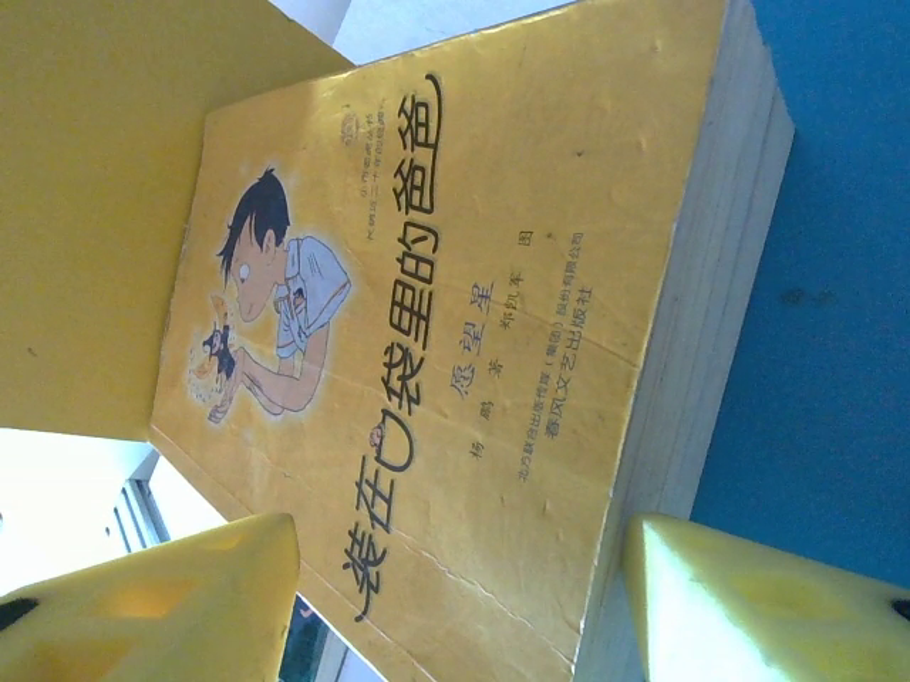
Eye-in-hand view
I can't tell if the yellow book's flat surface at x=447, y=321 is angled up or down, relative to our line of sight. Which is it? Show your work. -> Normal (right, down, forward): [-0.70, -0.11, -0.71]
Result: up
